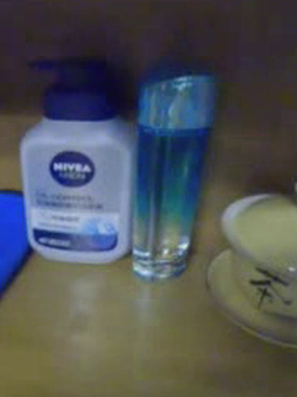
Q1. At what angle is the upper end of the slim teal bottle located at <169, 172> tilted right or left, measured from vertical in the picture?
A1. 5° right

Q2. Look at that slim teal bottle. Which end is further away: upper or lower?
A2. the lower end

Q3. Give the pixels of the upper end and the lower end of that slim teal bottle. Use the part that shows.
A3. <178, 66> and <161, 280>

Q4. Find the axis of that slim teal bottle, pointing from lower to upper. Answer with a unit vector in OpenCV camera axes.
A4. (0.03, -0.81, -0.59)

